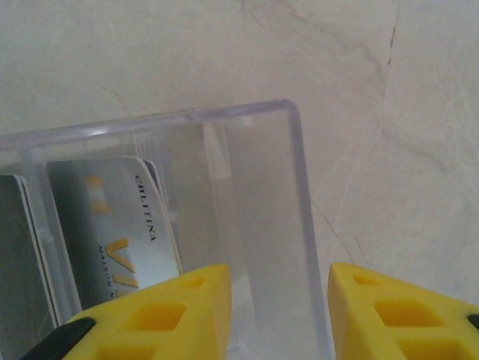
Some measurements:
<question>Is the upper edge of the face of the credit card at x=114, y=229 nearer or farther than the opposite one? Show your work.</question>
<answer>Normal (right, down, forward): (-0.39, 0.16, -0.91)
Result: Nearer</answer>
